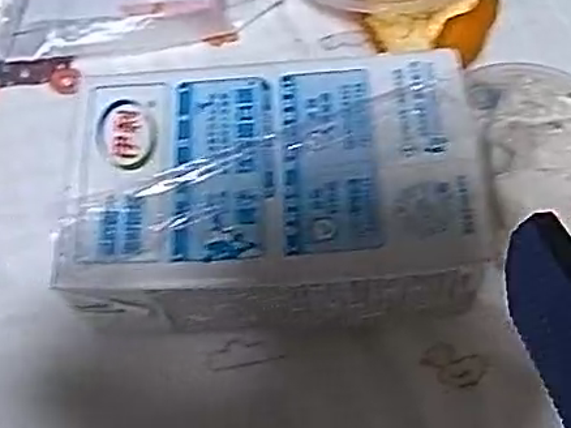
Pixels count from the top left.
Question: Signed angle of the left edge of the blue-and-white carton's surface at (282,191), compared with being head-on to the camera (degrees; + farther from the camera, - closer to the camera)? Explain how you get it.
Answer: Normal (right, down, forward): [-0.09, -0.41, -0.91]
Result: 6

